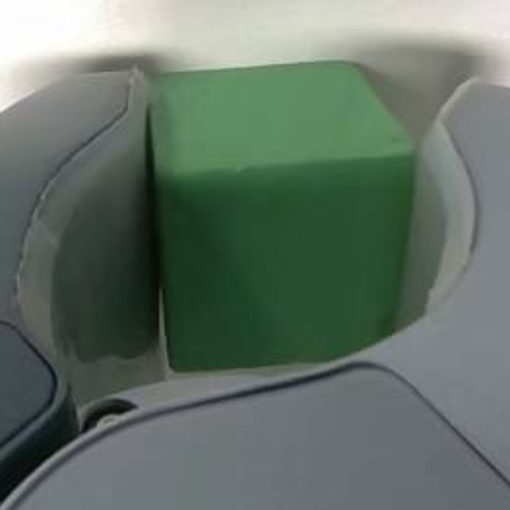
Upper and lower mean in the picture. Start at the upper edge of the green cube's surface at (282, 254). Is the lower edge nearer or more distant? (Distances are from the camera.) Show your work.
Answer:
Normal (right, down, forward): x=0.11, y=0.49, z=-0.87
Result: More distant.
